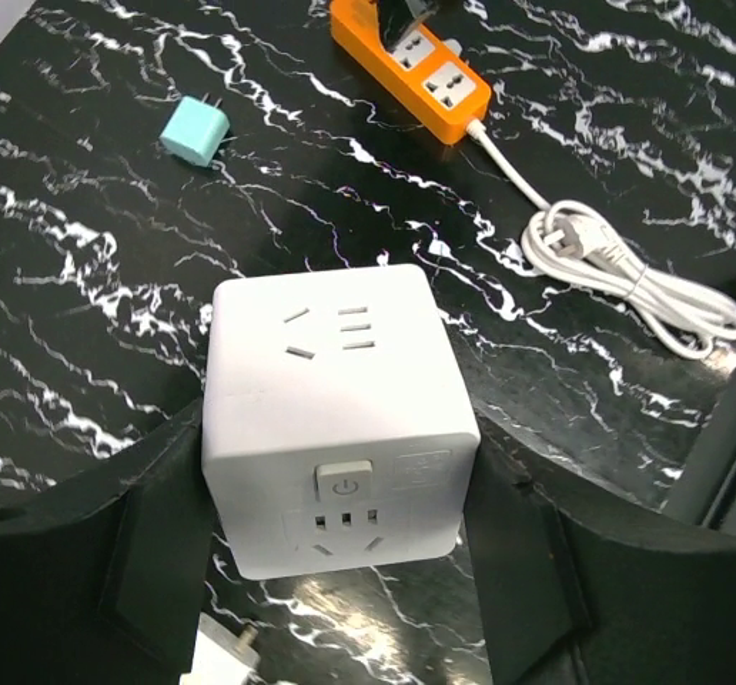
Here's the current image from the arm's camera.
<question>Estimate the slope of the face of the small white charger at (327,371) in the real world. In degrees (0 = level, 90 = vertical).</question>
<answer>35°</answer>
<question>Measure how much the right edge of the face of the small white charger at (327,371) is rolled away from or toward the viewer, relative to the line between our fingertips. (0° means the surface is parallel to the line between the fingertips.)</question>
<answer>2° toward the viewer</answer>
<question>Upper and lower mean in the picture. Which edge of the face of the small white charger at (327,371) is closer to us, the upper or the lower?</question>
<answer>the lower edge</answer>
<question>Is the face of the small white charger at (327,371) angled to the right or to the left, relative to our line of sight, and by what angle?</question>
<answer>4° to the left</answer>
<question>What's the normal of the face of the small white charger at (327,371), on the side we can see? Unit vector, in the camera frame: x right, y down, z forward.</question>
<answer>[0.00, -0.71, -0.70]</answer>
